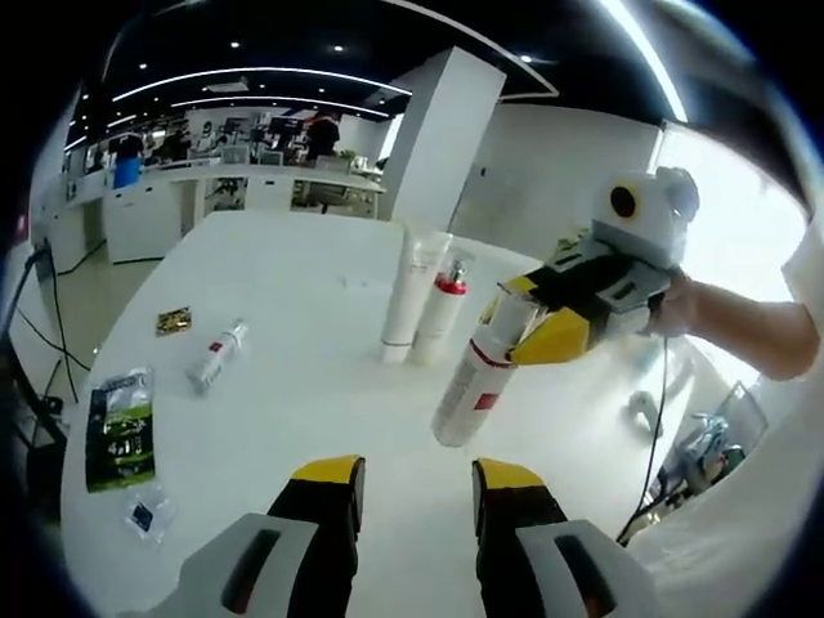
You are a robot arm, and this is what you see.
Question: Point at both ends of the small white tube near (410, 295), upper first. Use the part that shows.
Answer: (431, 228) and (390, 362)

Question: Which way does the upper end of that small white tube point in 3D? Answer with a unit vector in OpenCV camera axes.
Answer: x=0.27, y=-0.86, z=-0.44

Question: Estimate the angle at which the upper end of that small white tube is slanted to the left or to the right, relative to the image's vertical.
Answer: 17 degrees to the right

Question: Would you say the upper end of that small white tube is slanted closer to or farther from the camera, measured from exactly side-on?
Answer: Closer to the camera

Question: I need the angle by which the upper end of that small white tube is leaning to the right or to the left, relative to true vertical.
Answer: 1 degree to the left

